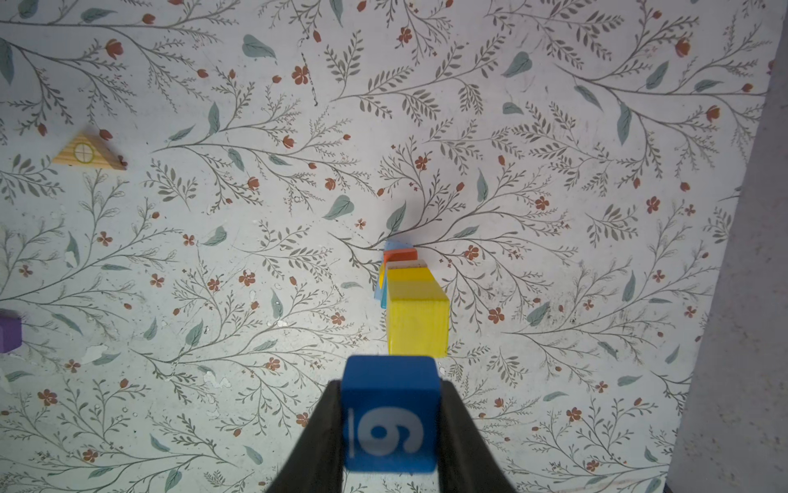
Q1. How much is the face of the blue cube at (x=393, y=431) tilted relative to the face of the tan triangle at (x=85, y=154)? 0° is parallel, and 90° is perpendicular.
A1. 5 deg

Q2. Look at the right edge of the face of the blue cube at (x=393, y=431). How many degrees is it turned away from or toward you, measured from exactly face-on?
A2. 0 deg

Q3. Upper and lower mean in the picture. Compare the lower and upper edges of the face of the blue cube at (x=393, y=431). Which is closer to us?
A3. Upper

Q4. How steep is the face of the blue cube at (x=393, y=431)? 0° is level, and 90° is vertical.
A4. 4 deg

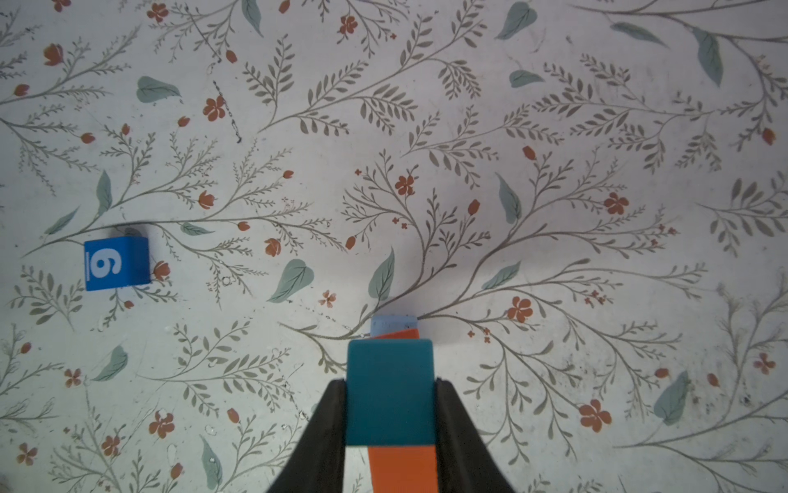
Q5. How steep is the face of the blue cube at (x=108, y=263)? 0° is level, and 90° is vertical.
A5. 1 deg

